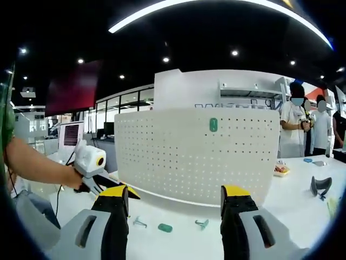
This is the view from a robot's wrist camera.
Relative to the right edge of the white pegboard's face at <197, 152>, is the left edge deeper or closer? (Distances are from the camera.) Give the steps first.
Normal (right, down, forward): x=-0.39, y=0.04, z=-0.92
Result: Deeper
